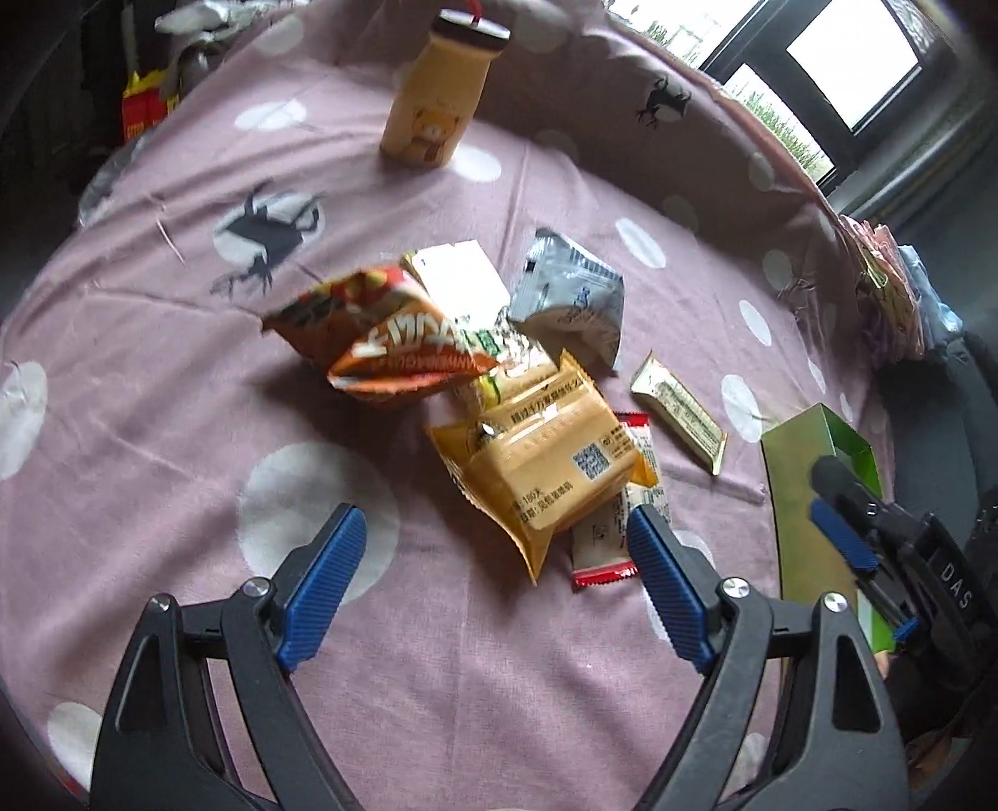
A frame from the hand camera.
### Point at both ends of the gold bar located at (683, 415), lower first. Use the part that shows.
(727, 466) and (636, 366)

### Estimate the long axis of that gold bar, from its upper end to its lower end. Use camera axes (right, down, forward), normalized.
[0.71, 0.70, -0.08]

